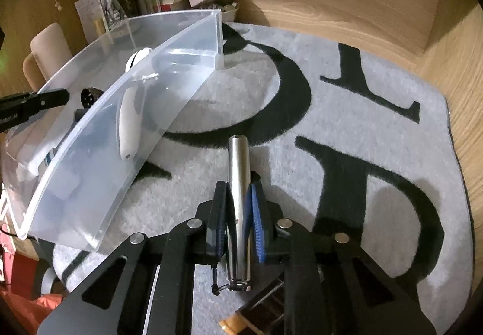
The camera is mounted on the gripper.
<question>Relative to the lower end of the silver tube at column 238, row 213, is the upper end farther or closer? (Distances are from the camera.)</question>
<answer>farther</answer>
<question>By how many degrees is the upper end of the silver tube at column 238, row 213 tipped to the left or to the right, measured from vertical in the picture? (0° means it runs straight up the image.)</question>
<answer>0°</answer>
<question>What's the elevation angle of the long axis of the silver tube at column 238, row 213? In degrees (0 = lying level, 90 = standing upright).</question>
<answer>5°</answer>
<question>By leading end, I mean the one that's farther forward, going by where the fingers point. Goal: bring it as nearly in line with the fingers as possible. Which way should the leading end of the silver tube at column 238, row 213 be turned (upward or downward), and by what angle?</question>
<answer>turn it 44° down</answer>
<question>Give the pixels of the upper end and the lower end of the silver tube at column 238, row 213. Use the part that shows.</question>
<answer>column 238, row 135 and column 239, row 290</answer>
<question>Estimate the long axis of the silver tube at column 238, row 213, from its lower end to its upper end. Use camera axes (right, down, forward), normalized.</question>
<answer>[-0.01, -0.92, 0.39]</answer>
